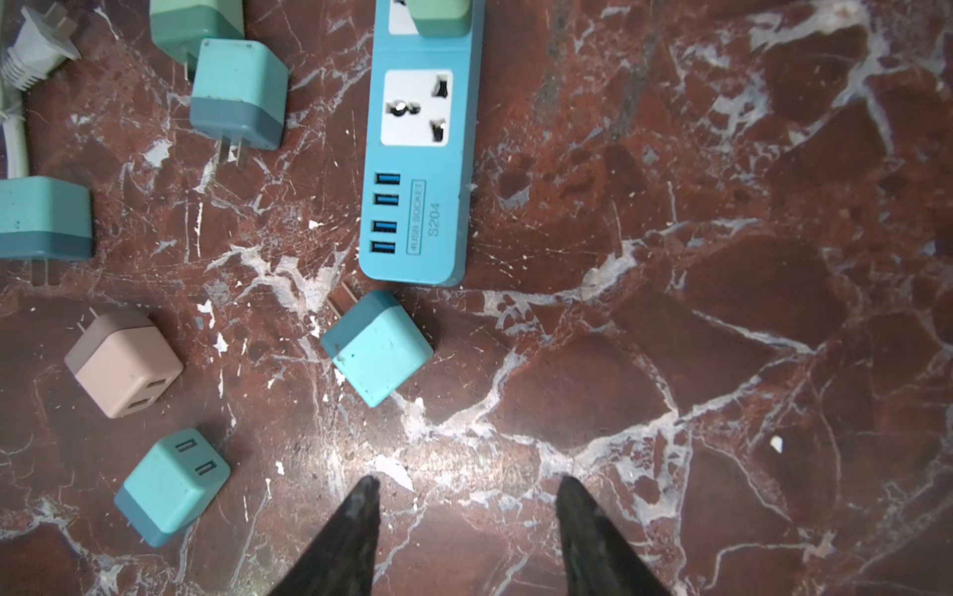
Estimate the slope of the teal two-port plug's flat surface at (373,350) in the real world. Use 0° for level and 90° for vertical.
3 degrees

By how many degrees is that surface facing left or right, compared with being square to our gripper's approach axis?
left by 7 degrees

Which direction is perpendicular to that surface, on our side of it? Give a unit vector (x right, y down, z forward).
[-0.06, 0.04, -1.00]

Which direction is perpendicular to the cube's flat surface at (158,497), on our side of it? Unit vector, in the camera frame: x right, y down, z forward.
[-0.07, -0.01, -1.00]

